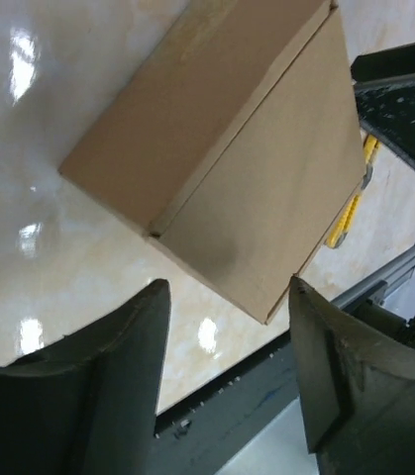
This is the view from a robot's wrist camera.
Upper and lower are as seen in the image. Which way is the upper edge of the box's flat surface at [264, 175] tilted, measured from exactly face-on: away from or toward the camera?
toward
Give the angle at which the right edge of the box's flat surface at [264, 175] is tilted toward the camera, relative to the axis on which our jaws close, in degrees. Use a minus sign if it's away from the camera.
-46
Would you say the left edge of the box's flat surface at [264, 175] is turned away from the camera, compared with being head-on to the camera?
no
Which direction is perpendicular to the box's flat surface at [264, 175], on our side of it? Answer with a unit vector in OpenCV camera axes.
(0.68, 0.41, -0.61)
